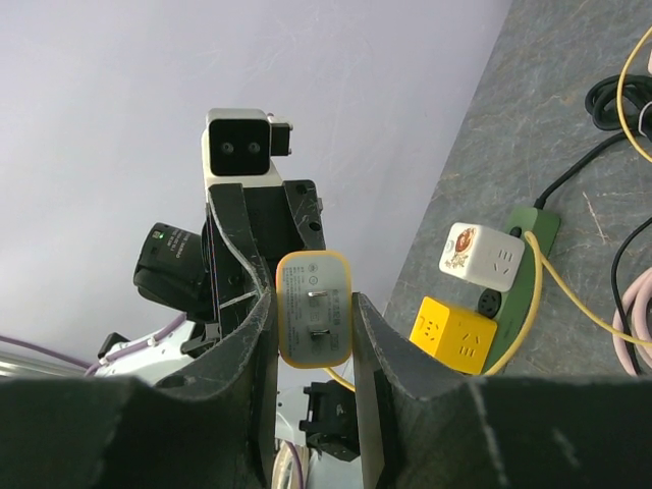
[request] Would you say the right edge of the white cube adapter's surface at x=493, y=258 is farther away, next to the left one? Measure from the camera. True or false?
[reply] true
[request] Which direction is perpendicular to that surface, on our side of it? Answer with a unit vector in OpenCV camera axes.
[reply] (0.21, 0.11, -0.97)
